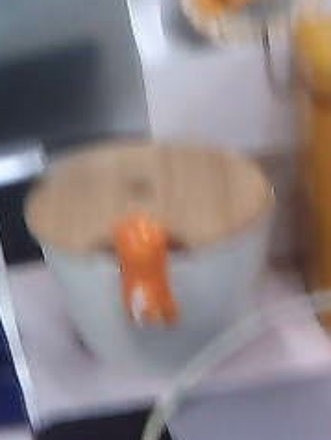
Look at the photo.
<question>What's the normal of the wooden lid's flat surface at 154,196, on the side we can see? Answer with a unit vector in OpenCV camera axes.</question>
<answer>(-0.08, -0.82, -0.57)</answer>
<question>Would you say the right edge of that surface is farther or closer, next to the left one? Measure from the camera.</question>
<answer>closer</answer>
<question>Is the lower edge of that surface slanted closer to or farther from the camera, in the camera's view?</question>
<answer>closer</answer>
